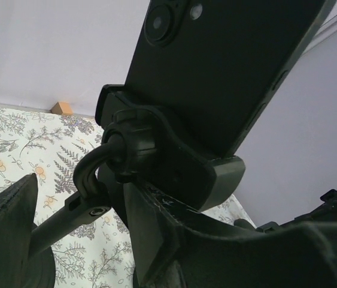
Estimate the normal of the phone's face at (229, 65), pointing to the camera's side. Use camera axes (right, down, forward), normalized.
[-0.53, 0.02, -0.85]

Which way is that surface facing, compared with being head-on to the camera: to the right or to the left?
Left.

